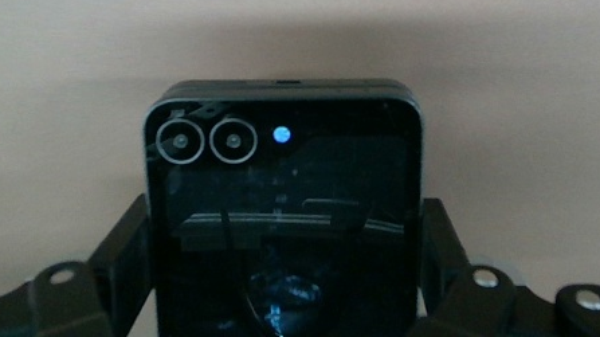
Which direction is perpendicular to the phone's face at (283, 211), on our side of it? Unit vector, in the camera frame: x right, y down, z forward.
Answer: x=0.01, y=0.33, z=-0.94
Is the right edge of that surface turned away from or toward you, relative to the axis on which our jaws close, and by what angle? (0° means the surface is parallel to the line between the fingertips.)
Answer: 3° away.
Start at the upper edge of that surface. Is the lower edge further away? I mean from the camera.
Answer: Yes.
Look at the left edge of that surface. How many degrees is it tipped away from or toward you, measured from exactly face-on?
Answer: 1° away.
